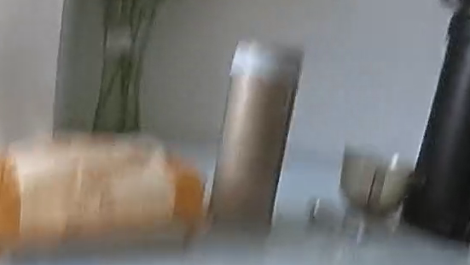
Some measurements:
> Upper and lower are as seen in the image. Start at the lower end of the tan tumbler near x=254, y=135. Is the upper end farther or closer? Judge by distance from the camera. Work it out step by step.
Ends: upper x=271, y=44; lower x=238, y=227
Axis, lower to upper (right, down, forward): x=0.15, y=-0.98, z=-0.14
Result: closer
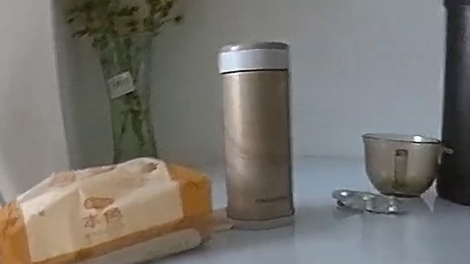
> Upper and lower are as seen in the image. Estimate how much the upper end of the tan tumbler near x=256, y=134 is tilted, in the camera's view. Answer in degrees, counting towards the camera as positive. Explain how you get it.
Ends: upper x=255, y=42; lower x=258, y=228
Axis, lower to upper (right, down, forward): x=-0.04, y=-1.00, z=-0.05
Result: 4
